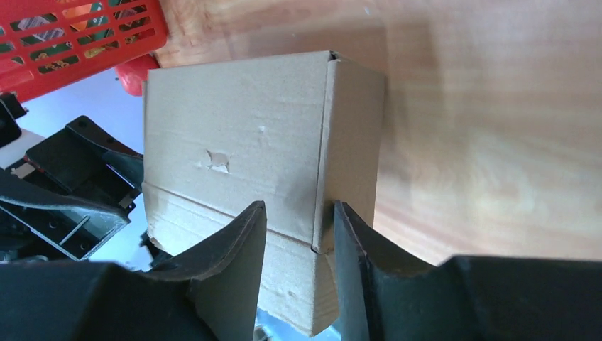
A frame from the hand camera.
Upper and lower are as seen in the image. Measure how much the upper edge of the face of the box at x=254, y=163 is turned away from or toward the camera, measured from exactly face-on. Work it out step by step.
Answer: Normal (right, down, forward): (-0.64, 0.08, -0.76)
Result: 5° toward
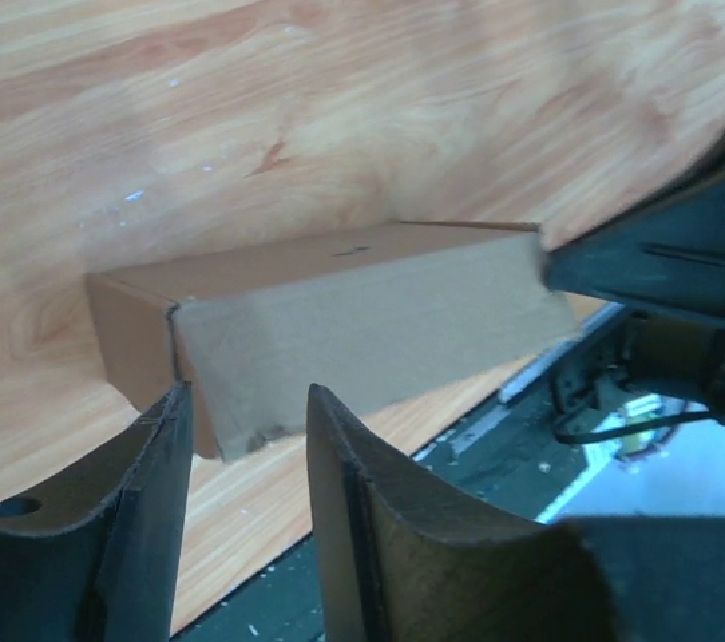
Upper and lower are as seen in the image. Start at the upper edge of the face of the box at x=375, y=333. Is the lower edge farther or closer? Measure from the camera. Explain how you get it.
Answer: Normal (right, down, forward): (0.54, -0.24, -0.81)
Result: closer
